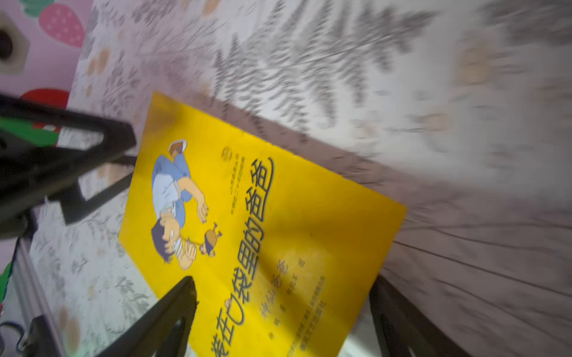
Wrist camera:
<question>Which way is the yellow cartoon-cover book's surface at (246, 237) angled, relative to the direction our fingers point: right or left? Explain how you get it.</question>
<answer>Normal (right, down, forward): x=-0.47, y=-0.05, z=-0.88
Fingers: x=-0.02, y=-0.47, z=0.88
Result: Left.</answer>
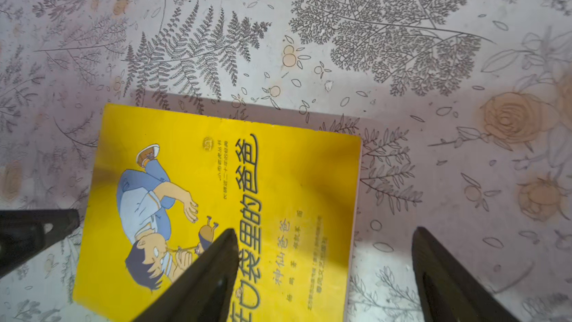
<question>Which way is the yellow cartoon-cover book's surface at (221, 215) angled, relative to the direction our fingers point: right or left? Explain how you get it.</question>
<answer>Normal (right, down, forward): x=-0.43, y=0.05, z=-0.90
Fingers: x=0.13, y=-0.61, z=0.78
Result: Left.</answer>
